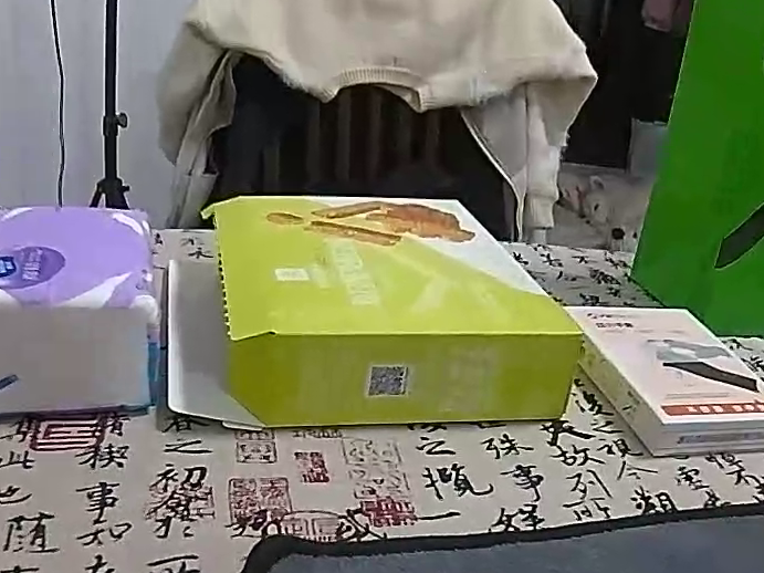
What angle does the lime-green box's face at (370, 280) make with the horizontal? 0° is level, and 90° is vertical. 1 degree
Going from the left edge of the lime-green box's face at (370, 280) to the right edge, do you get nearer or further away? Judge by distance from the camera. Further away
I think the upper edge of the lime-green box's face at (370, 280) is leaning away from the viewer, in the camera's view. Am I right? Yes
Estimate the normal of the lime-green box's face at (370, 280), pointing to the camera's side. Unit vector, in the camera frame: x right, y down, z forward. [0.11, -0.91, -0.40]
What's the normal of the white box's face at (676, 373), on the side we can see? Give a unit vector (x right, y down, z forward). [0.10, -0.91, -0.40]
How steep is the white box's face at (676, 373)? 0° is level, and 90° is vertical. 1 degree
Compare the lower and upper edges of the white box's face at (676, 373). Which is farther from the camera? Upper
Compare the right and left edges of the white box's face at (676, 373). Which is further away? Right
